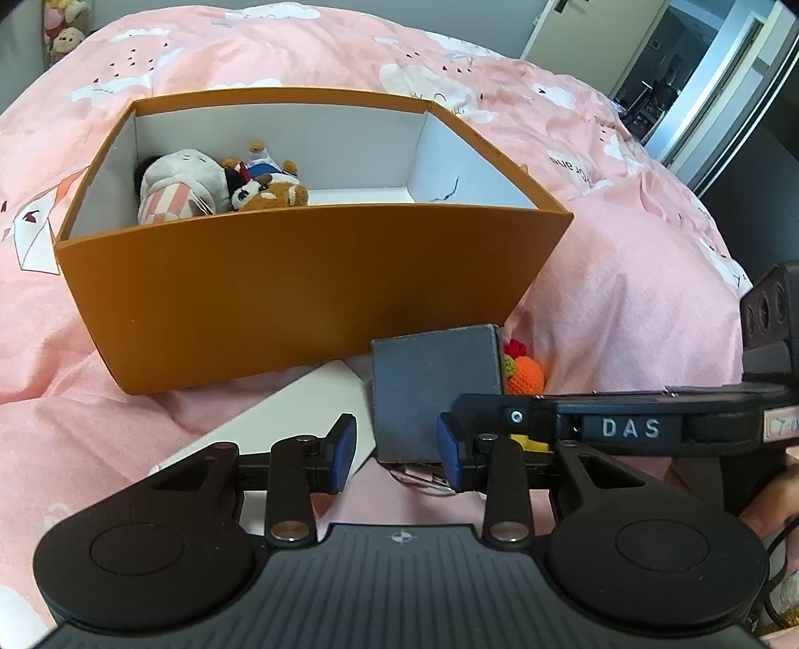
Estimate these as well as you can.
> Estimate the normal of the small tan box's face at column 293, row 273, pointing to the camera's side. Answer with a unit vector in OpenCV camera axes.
[0.39, 0.75, -0.53]
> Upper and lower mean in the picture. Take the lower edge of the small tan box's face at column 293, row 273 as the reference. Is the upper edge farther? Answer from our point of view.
no
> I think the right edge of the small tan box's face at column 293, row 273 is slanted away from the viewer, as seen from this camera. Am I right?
yes
